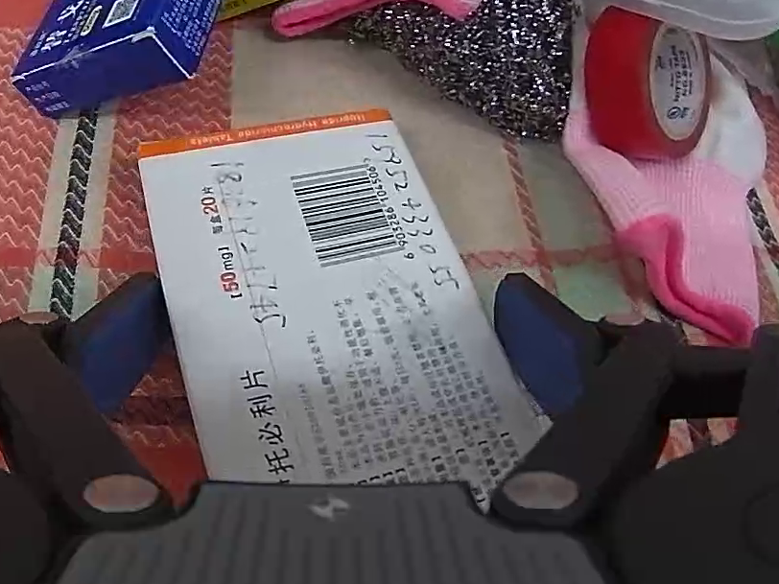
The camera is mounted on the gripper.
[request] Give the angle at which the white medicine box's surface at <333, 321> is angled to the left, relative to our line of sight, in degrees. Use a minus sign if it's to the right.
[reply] -2
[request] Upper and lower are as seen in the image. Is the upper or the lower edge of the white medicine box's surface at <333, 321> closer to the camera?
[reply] Lower.
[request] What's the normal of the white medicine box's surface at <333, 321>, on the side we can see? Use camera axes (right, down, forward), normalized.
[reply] [0.10, -0.46, -0.88]
